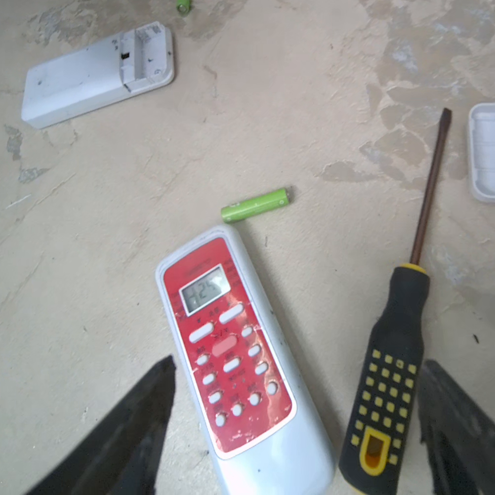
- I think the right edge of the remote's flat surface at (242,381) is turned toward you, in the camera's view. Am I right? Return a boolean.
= True
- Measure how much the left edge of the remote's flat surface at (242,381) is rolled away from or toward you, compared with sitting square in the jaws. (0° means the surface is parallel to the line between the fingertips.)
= 12 deg away from me.
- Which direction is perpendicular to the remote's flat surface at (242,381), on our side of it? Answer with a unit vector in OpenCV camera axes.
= [-0.33, -0.18, -0.93]
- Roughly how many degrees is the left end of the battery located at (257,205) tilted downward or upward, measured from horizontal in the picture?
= 18 deg downward.
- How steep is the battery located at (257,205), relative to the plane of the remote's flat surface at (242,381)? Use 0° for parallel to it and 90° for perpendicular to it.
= 0 deg.
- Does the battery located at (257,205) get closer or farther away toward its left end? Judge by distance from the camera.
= Farther away.
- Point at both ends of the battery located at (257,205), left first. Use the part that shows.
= (221,217) and (291,194)
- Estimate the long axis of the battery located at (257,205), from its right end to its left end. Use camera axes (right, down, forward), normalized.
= [-0.92, 0.26, 0.28]
